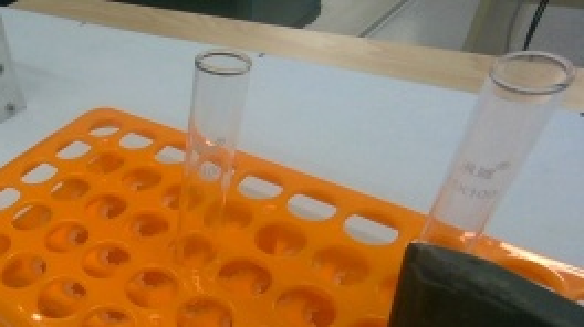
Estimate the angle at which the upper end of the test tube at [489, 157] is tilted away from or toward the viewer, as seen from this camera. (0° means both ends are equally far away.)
toward by 41 degrees
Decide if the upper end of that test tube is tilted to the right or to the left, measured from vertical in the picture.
right
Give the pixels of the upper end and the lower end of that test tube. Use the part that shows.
[546, 52] and [442, 246]
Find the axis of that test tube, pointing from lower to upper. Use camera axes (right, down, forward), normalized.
[0.04, -0.73, -0.69]
